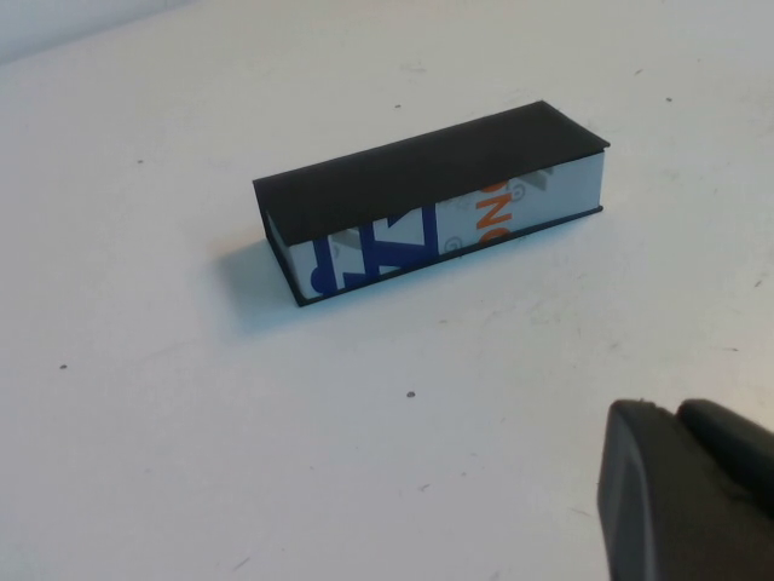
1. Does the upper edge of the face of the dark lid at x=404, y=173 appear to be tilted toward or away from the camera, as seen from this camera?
away from the camera
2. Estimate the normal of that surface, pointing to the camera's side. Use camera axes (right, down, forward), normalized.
(-0.12, -0.76, -0.64)
